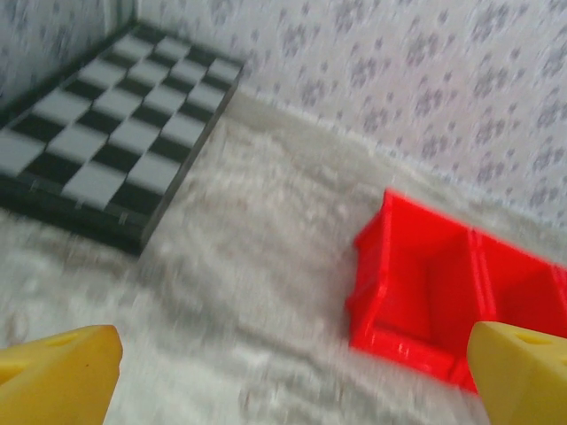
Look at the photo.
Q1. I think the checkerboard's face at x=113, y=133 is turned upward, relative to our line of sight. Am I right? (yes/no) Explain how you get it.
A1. Normal (right, down, forward): [0.32, -0.59, -0.74]
Result: yes

